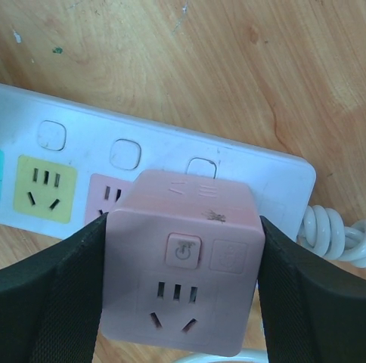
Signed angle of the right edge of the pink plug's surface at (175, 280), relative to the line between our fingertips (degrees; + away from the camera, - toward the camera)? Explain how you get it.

Normal (right, down, forward): (-0.08, 0.15, -0.99)
Line between the fingertips: (1.00, 0.00, -0.05)
Result: -2

